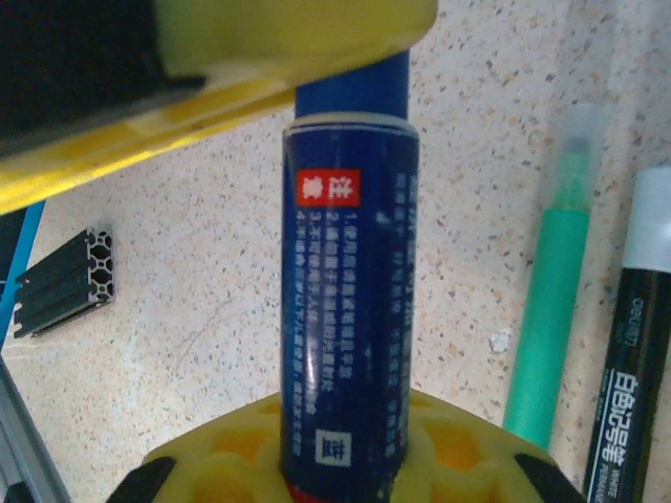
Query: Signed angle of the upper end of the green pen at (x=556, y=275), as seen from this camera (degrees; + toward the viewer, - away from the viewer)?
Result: -4
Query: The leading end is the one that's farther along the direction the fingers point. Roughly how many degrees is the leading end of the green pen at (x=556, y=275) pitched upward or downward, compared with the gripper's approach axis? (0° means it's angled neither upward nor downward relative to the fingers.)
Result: 63° up
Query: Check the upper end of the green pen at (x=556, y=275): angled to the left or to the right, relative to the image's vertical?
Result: Right
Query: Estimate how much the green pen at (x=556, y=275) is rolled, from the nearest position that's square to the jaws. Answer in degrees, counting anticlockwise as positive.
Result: -13
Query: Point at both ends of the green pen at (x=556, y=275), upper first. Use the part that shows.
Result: (x=589, y=103) and (x=523, y=441)
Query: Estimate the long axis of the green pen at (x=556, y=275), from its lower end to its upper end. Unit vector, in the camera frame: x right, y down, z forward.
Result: (0.19, -0.98, 0.01)
